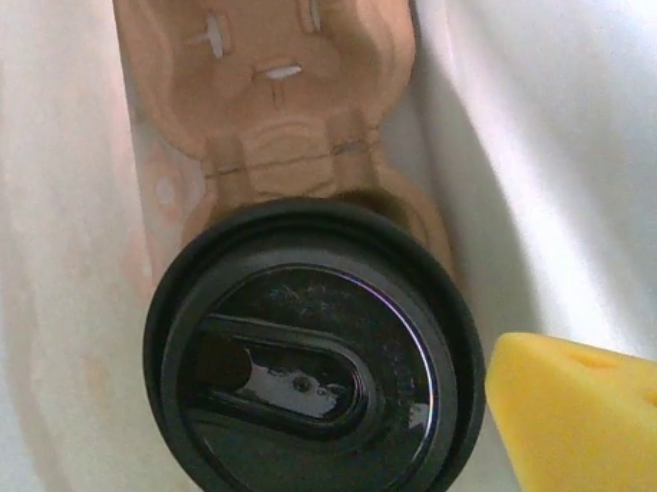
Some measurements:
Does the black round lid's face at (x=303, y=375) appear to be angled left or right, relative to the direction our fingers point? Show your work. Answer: Normal (right, down, forward): x=0.01, y=0.27, z=-0.96
Fingers: x=-0.18, y=-0.58, z=0.79
Result: left
